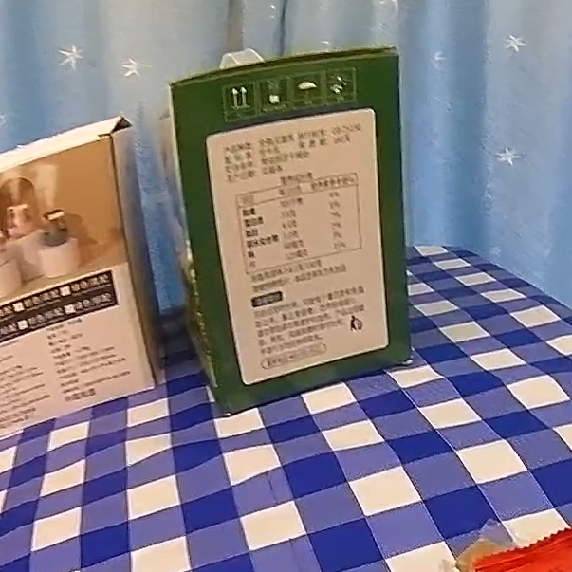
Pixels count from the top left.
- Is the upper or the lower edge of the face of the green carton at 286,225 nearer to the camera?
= Upper
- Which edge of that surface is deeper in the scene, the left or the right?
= Right
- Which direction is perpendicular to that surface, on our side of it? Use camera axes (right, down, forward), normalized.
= [0.24, 0.25, -0.94]
